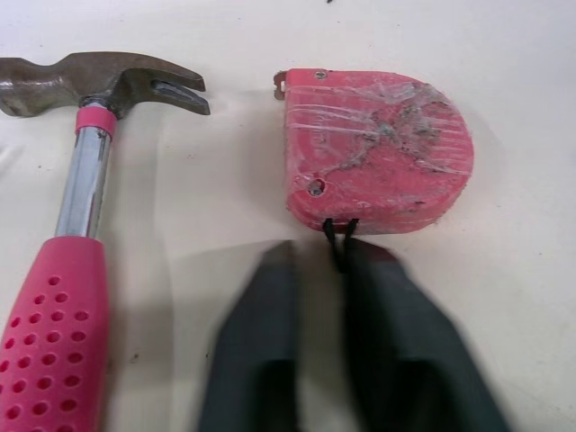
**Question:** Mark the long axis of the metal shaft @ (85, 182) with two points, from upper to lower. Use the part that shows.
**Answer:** (96, 127) and (74, 238)

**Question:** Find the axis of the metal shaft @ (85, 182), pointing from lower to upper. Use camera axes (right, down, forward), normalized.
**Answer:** [-0.11, -0.87, 0.47]

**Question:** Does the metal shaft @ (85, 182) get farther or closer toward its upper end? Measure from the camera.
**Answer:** Farther

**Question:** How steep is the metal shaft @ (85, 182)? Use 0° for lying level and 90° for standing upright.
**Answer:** 0°

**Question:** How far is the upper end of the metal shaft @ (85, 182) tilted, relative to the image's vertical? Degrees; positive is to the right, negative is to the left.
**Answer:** 11

